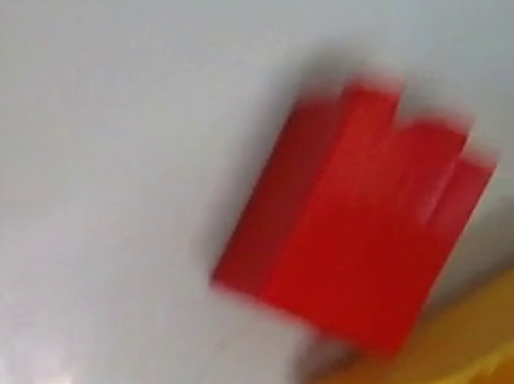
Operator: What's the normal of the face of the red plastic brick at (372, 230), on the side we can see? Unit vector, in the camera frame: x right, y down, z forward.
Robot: [0.55, 0.10, -0.83]
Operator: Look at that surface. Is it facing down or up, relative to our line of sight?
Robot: Down
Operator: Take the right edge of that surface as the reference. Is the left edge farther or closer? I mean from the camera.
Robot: Closer
